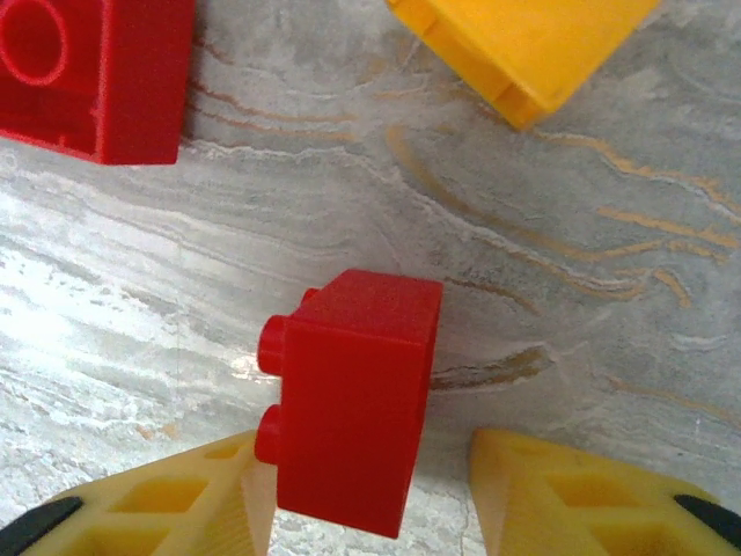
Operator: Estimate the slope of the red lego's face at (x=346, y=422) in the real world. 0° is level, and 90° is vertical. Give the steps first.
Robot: Normal (right, down, forward): (-0.16, 0.23, -0.96)
Up: (-0.22, 0.23, -0.95)
Result: 4°
